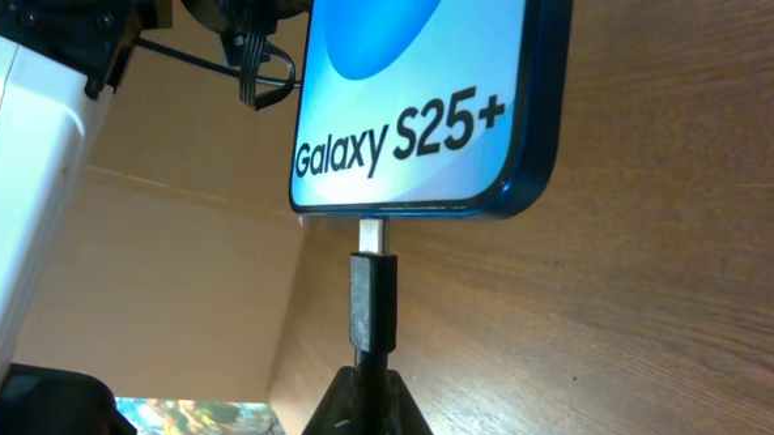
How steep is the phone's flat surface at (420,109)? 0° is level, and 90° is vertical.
11 degrees.

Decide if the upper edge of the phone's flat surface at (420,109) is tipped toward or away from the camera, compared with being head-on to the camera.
Away.

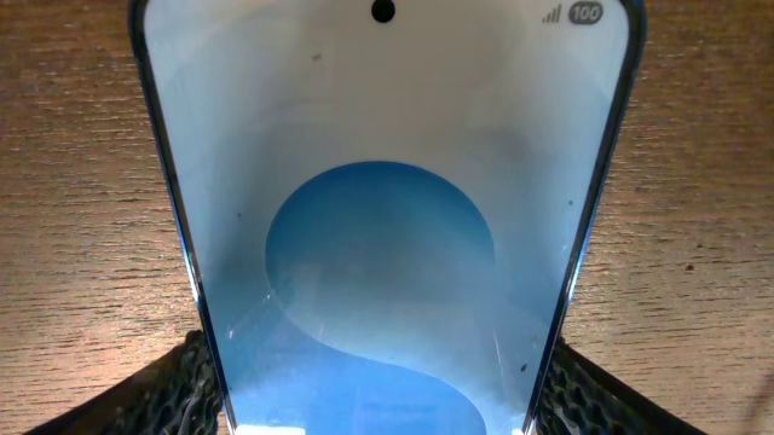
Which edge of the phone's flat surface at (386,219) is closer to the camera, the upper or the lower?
Upper.

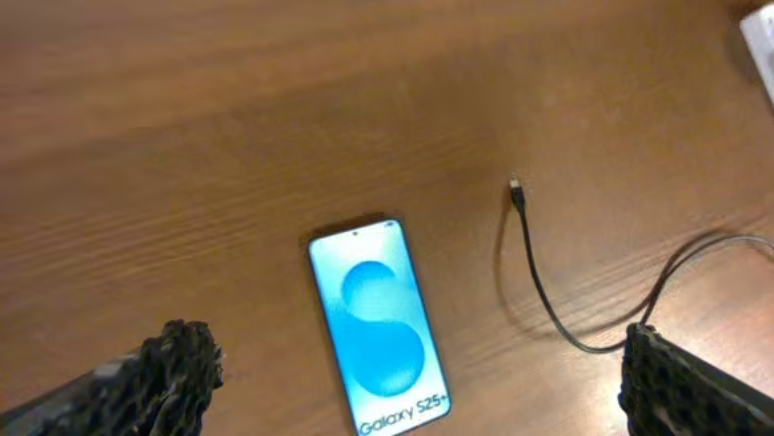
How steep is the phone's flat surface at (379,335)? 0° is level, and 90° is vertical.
1 degree.

